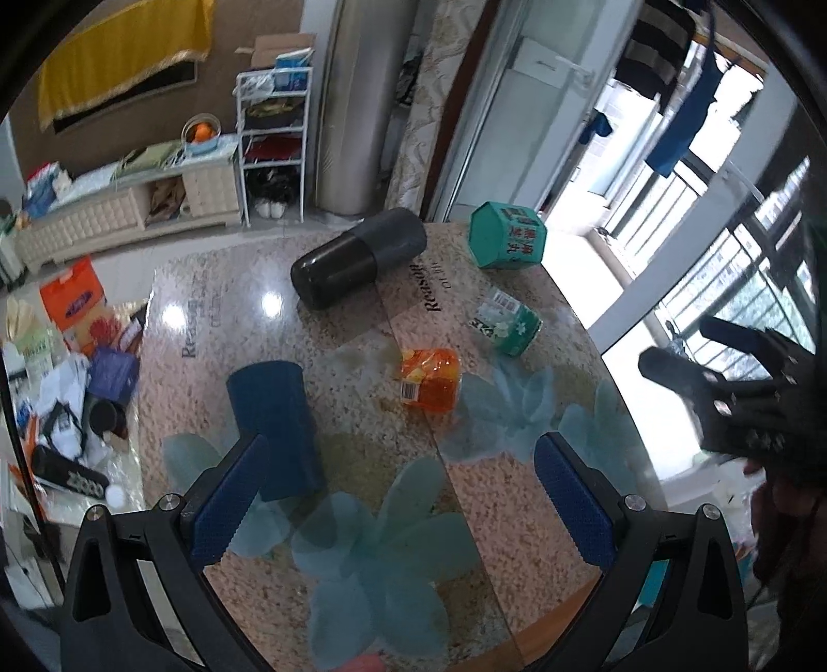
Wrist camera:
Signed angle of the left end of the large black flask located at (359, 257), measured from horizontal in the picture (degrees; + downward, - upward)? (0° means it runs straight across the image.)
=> 30
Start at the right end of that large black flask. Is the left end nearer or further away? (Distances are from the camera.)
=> nearer
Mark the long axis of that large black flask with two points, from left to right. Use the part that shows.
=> (297, 294) and (422, 222)
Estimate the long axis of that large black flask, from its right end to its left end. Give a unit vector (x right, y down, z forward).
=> [-0.70, 0.55, -0.45]
